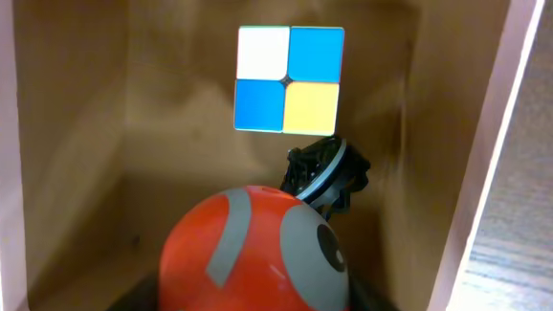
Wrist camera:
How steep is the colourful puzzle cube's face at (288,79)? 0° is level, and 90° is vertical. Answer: 1 degree
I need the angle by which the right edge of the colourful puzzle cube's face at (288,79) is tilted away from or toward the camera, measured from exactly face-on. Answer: 0 degrees
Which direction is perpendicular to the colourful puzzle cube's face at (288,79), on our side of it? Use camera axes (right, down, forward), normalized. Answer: x=-0.04, y=0.14, z=-0.99
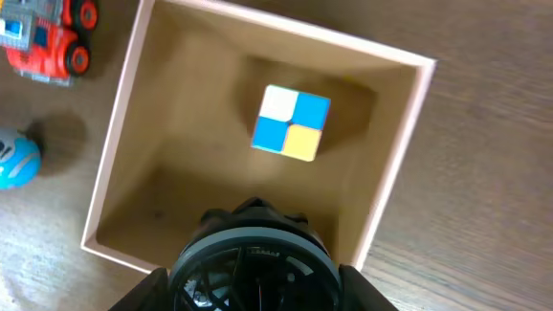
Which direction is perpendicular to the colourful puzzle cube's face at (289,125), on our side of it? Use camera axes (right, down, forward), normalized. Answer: x=0.00, y=0.04, z=-1.00
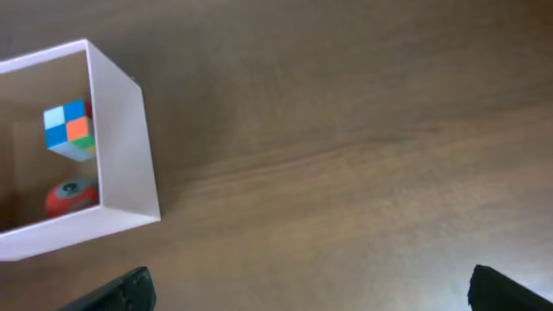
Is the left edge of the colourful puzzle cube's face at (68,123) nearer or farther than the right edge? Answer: Farther
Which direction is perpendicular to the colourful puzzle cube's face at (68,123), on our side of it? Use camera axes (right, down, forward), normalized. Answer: x=-0.13, y=-0.31, z=-0.94
